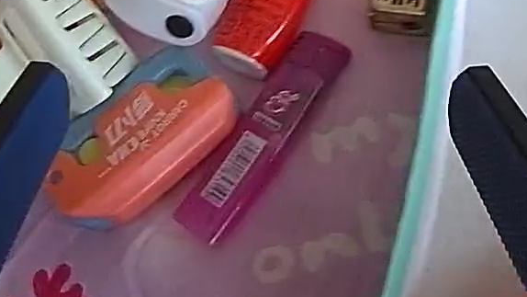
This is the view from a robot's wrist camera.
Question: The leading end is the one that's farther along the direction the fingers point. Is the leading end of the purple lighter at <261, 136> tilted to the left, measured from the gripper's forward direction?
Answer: No.

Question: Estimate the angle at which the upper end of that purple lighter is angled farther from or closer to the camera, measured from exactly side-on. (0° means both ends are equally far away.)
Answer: Farther from the camera by 8 deg.

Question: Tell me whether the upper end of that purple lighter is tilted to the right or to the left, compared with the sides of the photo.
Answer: To the right.

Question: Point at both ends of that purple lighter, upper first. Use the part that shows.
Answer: <327, 34> and <192, 234>

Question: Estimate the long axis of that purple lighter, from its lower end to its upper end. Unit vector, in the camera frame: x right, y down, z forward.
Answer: (0.54, -0.83, 0.11)

